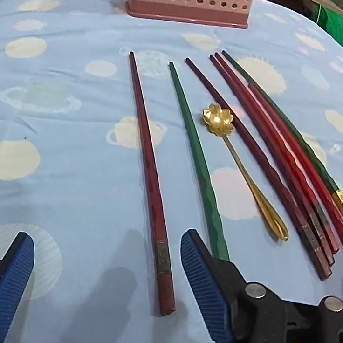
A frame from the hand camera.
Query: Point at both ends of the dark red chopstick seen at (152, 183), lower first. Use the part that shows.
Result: (168, 314) and (130, 52)
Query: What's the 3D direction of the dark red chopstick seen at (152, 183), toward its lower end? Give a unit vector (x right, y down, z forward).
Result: [0.16, 0.79, -0.59]
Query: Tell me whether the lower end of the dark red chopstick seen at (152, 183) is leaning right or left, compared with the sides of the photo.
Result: Right
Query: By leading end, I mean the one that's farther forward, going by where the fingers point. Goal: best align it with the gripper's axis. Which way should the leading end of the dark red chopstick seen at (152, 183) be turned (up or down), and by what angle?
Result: Turn it down by 35 degrees
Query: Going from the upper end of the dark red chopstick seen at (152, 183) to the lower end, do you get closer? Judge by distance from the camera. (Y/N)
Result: Y
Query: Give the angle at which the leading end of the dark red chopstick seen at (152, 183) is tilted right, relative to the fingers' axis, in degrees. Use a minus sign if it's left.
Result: -1
